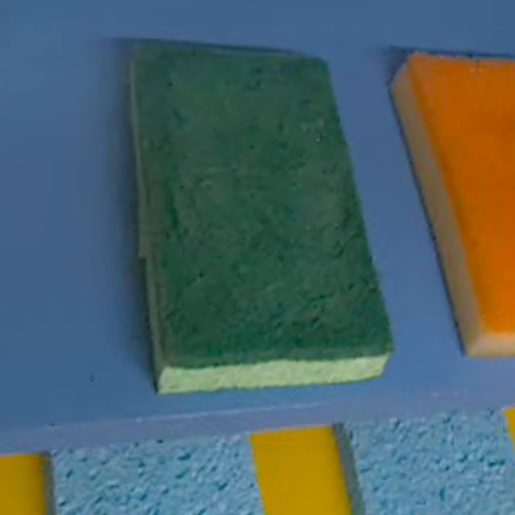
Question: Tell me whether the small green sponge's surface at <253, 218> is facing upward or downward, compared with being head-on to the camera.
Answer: Up.

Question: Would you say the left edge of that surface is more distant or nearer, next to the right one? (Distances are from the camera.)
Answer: Nearer.

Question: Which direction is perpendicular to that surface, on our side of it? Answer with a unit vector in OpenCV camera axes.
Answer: x=0.26, y=-0.55, z=-0.80

